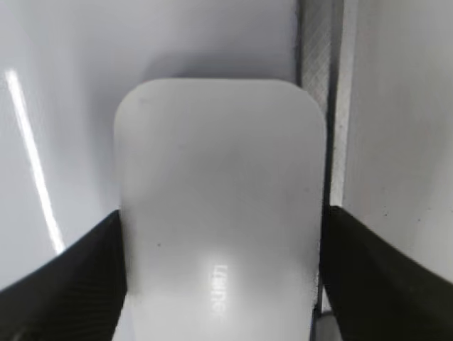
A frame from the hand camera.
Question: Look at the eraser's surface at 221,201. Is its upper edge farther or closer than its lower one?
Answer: closer

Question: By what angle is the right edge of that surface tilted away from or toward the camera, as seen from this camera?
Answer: 0 degrees

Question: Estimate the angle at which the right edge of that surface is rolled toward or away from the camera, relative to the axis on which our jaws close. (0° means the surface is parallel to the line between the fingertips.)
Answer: 0 degrees

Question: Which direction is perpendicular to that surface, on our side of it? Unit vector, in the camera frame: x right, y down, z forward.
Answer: [0.01, 0.28, -0.96]

